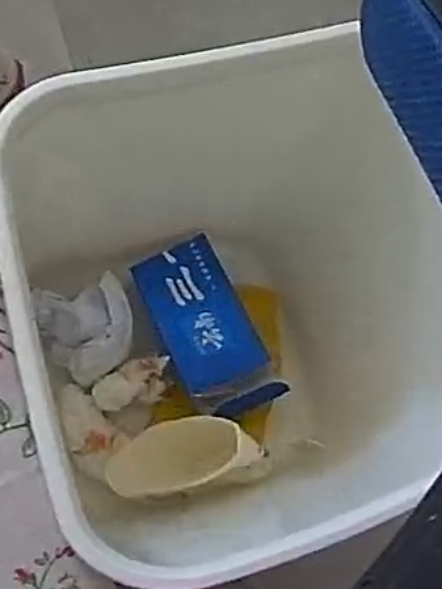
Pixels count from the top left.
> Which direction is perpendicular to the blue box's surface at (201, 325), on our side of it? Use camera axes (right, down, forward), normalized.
[0.14, -0.27, -0.95]
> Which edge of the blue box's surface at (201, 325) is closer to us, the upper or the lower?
lower
